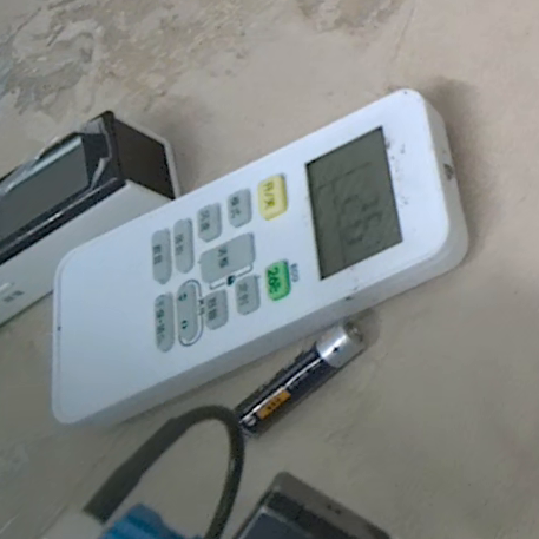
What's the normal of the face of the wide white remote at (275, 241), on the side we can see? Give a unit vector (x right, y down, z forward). [-0.64, -0.29, -0.71]
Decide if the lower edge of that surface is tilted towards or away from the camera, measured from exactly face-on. towards the camera
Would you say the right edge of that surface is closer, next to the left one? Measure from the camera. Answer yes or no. yes
